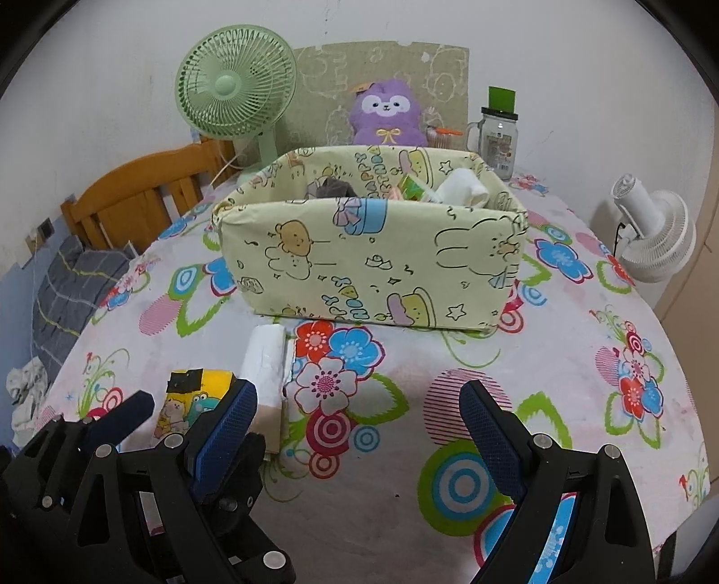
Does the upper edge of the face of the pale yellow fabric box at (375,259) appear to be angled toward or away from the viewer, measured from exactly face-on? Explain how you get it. Normal (right, down, forward): (-0.13, 0.67, -0.73)
Result: Toward.
